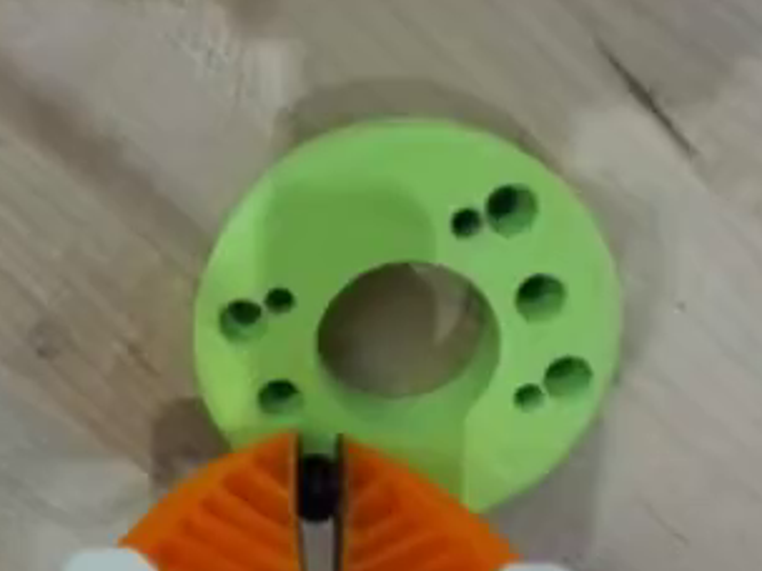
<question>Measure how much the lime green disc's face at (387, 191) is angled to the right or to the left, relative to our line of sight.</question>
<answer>right by 5 degrees</answer>
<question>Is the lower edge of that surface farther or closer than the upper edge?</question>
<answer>farther</answer>
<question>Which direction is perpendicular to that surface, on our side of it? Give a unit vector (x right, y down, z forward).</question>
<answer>x=0.09, y=0.27, z=-0.96</answer>
